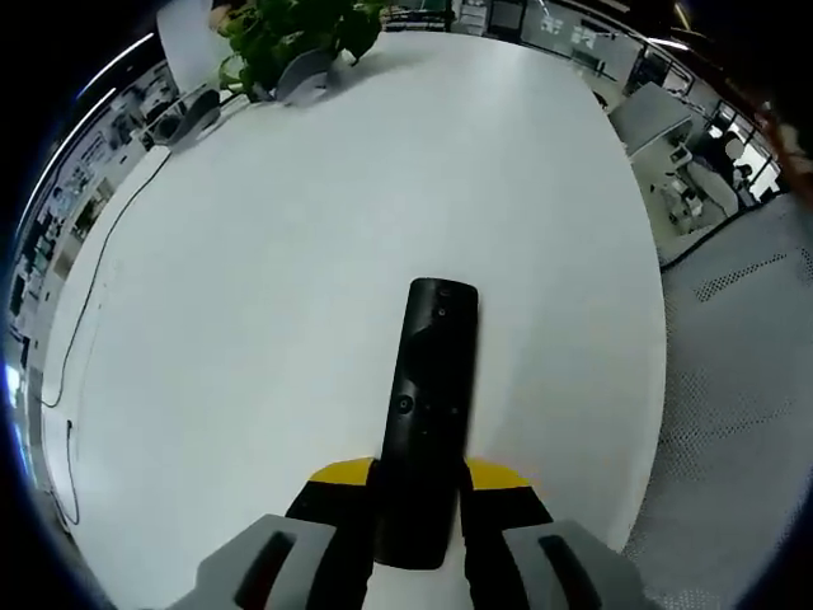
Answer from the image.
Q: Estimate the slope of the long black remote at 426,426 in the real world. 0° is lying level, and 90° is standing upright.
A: 1°
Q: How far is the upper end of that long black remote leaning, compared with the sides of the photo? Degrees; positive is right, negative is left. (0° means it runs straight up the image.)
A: 7
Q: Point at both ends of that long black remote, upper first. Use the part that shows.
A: 443,279 and 405,568
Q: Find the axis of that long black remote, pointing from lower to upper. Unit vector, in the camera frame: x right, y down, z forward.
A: x=0.14, y=-0.91, z=0.39
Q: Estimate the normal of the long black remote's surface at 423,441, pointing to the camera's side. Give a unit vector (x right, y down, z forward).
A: x=-0.02, y=-0.40, z=-0.92
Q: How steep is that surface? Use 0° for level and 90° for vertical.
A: 2°
